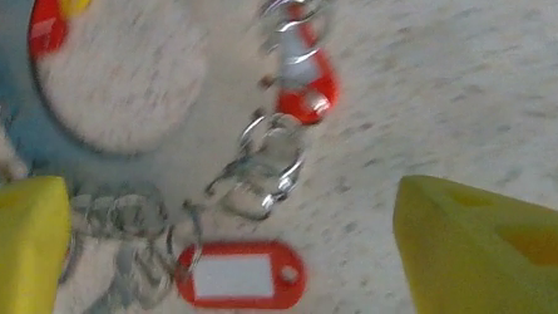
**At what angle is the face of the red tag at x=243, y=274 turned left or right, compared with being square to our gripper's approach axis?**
25 deg left

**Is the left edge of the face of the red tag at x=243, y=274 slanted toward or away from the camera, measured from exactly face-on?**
Away

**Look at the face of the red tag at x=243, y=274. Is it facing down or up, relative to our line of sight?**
Down

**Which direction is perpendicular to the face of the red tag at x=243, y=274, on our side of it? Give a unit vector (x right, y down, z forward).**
[-0.28, 0.20, -0.94]

